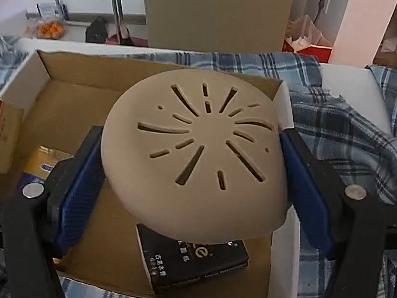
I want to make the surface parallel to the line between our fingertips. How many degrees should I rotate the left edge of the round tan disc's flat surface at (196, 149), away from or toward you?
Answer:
turn it 4 degrees away from me
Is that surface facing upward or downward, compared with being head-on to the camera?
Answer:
up
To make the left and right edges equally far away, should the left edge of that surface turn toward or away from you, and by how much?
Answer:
turn it 7 degrees away from me
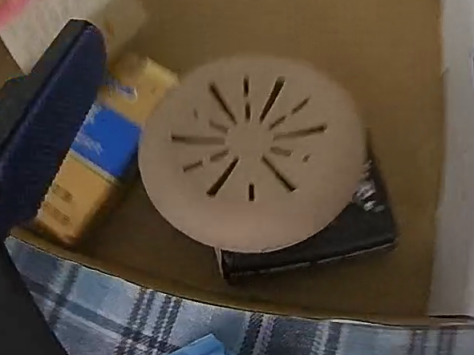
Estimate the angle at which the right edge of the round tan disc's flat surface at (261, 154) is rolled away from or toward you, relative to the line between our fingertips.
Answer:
2 degrees toward
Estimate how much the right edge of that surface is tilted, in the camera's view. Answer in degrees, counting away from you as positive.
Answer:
-5
